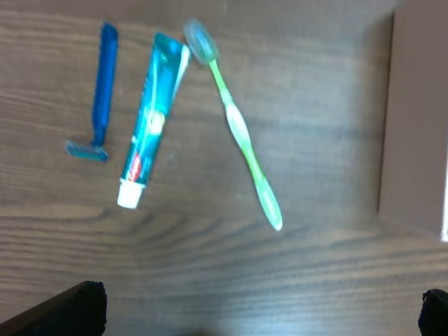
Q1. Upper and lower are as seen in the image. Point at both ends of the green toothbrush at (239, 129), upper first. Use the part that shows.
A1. (193, 18) and (280, 229)

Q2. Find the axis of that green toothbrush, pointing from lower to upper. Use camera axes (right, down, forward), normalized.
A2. x=-0.38, y=-0.92, z=0.01

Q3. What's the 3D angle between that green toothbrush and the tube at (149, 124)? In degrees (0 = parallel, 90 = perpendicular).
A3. 38°

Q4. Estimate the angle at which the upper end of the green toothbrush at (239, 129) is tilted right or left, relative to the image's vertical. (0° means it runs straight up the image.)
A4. 22° left

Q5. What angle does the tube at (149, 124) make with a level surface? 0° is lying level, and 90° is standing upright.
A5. 2°

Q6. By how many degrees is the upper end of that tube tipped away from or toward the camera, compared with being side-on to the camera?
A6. 4° away from the camera

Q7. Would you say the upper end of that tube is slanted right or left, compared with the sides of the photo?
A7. Right

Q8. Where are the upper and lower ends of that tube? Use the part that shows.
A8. (174, 38) and (126, 208)

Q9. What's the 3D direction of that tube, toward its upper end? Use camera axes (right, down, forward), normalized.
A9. x=0.27, y=-0.96, z=0.01

